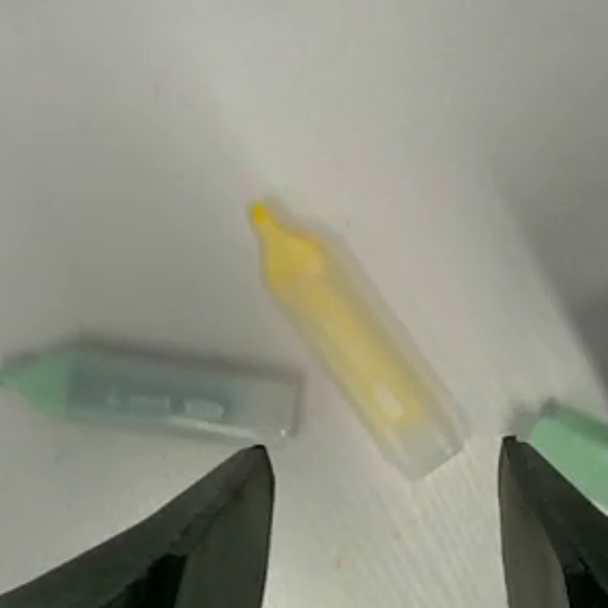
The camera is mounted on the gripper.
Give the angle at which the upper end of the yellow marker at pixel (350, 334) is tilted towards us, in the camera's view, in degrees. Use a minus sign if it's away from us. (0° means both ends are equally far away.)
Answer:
0
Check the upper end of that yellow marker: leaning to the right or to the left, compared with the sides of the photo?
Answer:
to the left
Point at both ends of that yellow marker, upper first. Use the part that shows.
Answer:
(256, 204) and (442, 462)
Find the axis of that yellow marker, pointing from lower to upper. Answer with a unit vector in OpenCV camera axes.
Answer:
(-0.58, -0.81, 0.06)
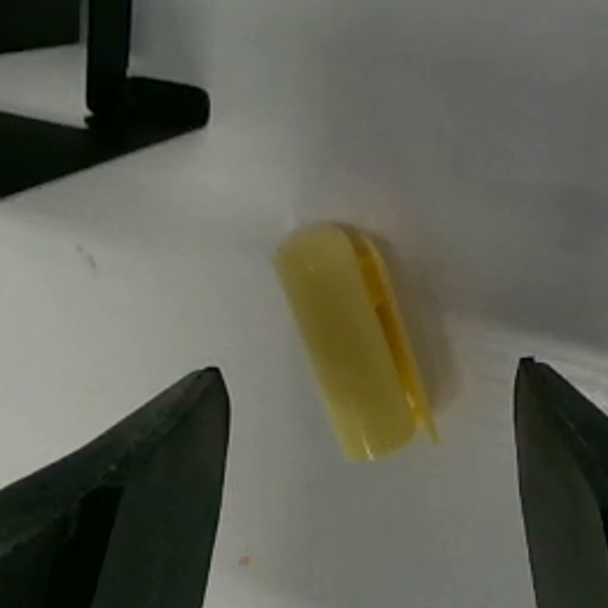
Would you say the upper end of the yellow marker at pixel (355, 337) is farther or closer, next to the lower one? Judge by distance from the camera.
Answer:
closer
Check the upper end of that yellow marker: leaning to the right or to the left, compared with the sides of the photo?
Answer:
to the left
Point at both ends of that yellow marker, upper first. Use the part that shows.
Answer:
(320, 223) and (391, 453)
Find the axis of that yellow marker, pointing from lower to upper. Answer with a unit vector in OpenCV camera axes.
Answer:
(-0.30, -0.93, -0.20)
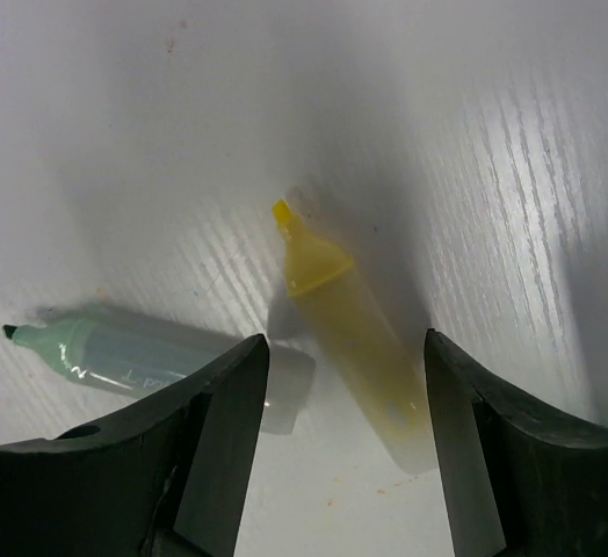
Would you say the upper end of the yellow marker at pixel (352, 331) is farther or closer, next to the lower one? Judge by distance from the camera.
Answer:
closer
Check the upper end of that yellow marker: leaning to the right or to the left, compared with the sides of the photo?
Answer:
to the left
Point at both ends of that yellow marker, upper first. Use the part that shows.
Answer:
(278, 201) and (430, 468)
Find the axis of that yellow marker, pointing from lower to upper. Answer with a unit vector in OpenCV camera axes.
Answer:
(-0.49, -0.84, -0.24)
